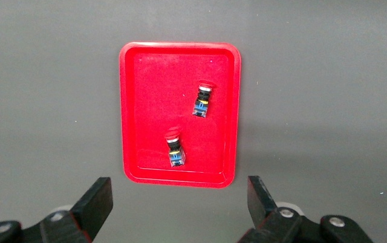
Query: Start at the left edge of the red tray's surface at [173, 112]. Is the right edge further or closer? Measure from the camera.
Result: Closer.
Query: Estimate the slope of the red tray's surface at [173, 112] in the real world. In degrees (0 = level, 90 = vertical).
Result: 0°.
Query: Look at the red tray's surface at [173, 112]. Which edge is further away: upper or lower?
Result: The lower edge.
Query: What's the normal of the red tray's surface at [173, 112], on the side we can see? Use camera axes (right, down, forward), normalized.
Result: x=-0.10, y=0.25, z=-0.96
